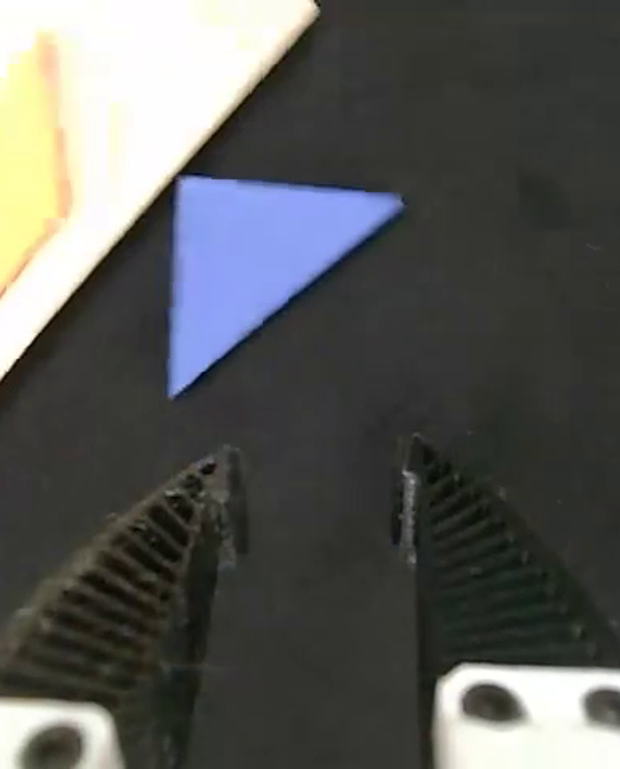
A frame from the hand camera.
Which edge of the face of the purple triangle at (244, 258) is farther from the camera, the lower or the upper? the lower edge
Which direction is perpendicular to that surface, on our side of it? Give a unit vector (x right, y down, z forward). x=0.19, y=0.34, z=-0.92
